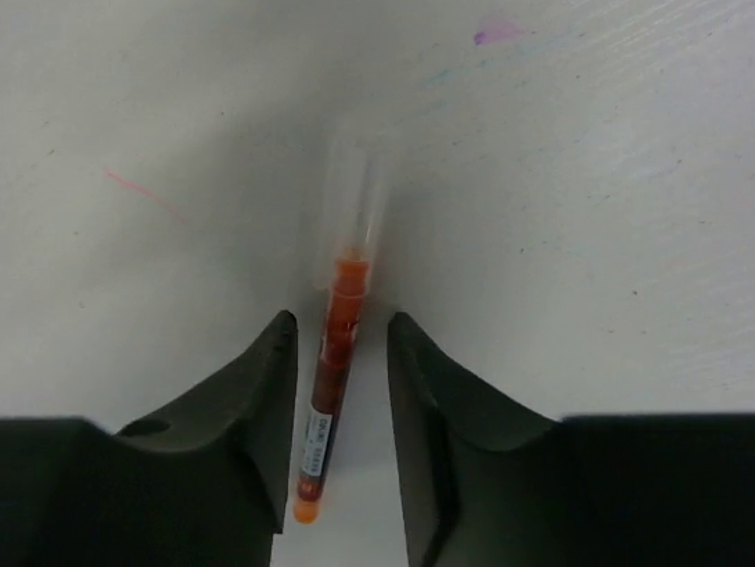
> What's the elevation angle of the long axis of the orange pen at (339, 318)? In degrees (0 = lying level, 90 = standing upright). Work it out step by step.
Ends: lower (308, 523); upper (366, 131)
Axis, upper to lower (right, down, forward): (-0.16, 0.86, 0.49)
Up: (-0.11, 0.55, -0.83)
Result: 5 degrees
